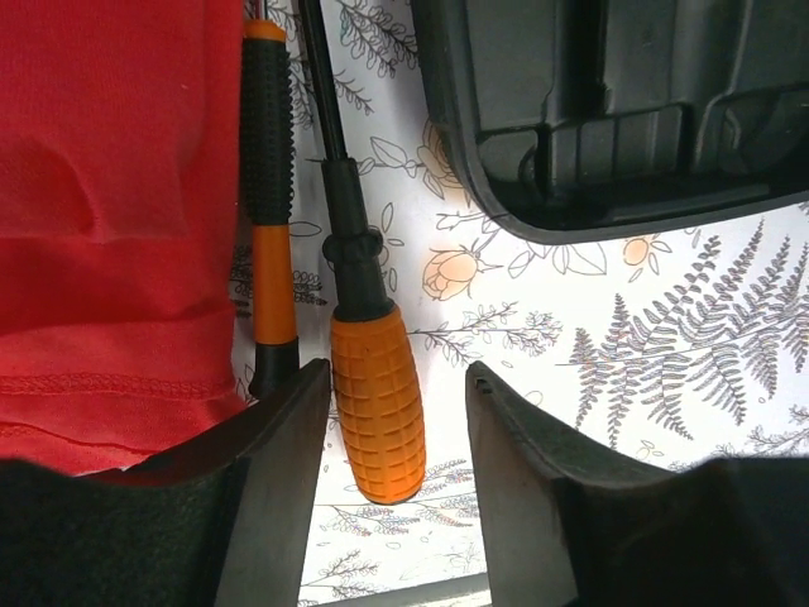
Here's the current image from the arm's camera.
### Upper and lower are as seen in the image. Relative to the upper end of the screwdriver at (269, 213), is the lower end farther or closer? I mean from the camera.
Farther.

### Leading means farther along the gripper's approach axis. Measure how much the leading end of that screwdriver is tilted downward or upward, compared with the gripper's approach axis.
Upward by 58 deg.

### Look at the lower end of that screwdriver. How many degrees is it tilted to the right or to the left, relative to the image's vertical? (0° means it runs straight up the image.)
To the right by 2 deg.

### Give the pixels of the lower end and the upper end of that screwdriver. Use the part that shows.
(277, 397) and (262, 1)

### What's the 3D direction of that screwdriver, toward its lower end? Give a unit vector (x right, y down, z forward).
x=-0.04, y=0.95, z=0.30

